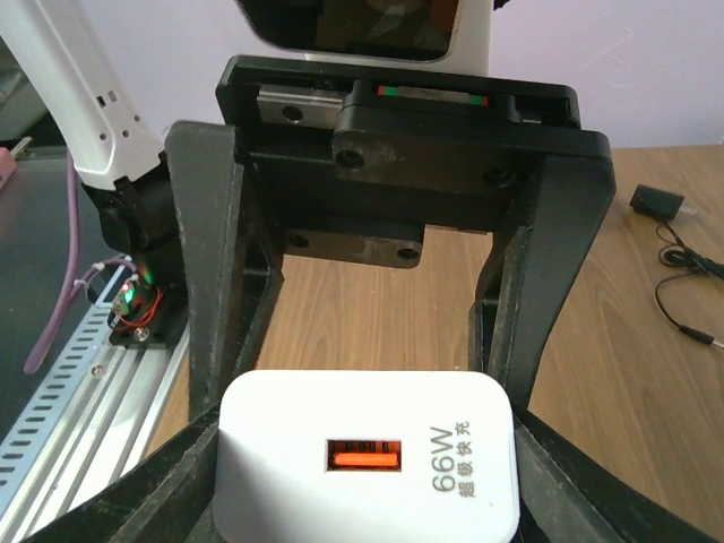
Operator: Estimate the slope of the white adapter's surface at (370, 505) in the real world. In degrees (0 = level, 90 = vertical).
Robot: 30°.
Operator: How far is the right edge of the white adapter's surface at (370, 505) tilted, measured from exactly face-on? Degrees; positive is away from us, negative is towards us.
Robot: -2
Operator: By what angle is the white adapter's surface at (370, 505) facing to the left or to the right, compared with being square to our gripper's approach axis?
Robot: 3° left.
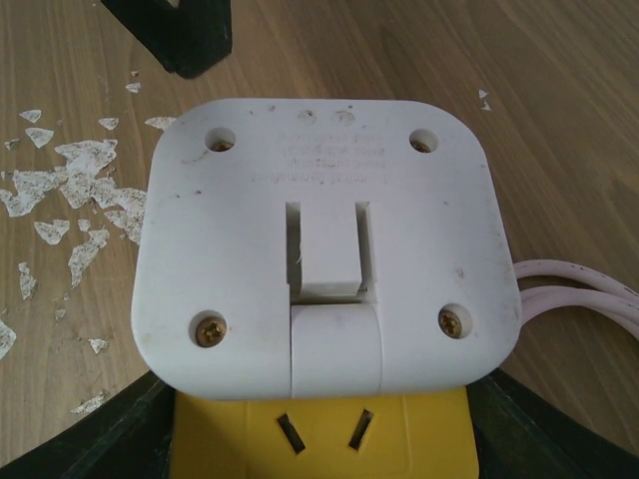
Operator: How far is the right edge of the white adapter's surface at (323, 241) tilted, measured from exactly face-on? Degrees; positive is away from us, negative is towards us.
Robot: 5
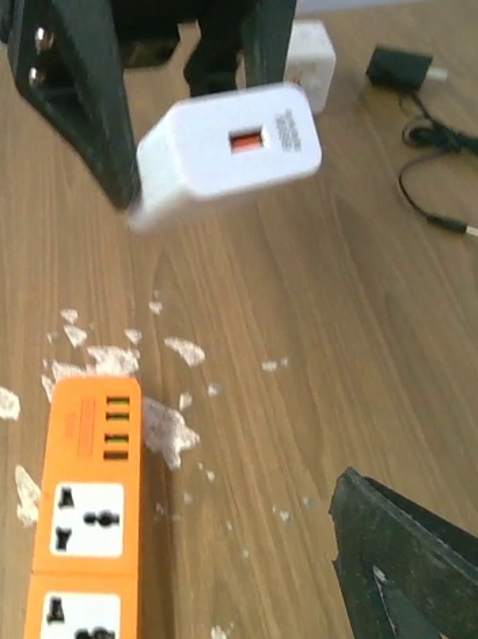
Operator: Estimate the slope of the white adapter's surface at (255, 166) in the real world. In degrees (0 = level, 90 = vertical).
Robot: 37°.
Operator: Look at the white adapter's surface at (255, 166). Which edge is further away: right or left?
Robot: Right.
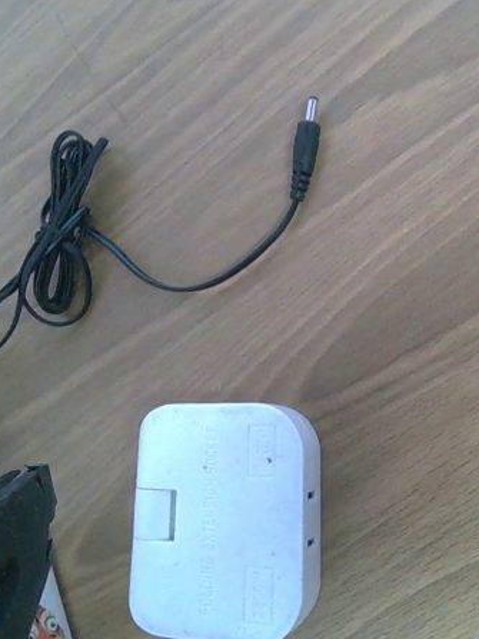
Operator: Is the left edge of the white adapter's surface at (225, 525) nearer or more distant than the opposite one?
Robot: More distant.
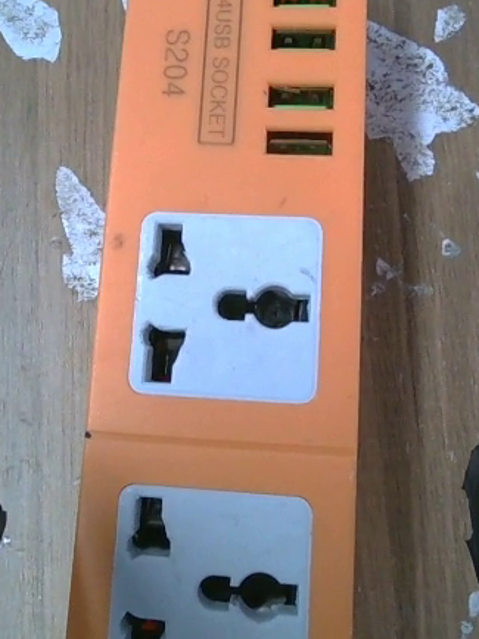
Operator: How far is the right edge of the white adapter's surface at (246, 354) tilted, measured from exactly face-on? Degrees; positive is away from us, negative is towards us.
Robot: -3
